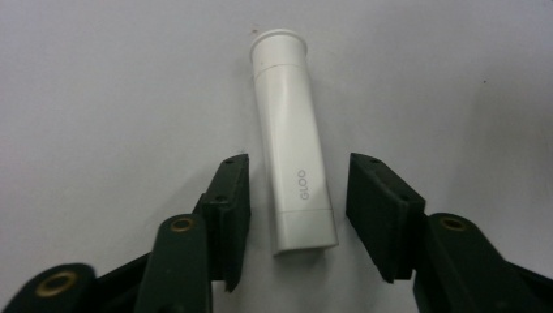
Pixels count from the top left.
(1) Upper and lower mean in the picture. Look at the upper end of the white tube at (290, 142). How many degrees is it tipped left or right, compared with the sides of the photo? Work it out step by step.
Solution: Ends: upper (271, 31); lower (309, 249)
Result: 10 degrees left
